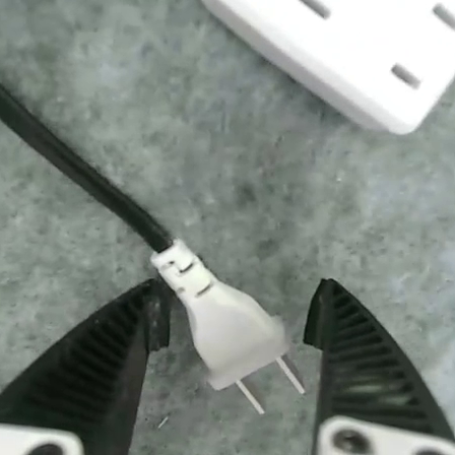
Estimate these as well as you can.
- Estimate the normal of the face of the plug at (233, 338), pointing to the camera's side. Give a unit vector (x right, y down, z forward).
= x=0.18, y=0.33, z=-0.93
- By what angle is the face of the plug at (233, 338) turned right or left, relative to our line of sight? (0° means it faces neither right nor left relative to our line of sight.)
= 13 deg right
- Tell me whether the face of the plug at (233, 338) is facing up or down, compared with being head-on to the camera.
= Down
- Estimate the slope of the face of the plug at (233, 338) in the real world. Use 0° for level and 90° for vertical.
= 12 deg
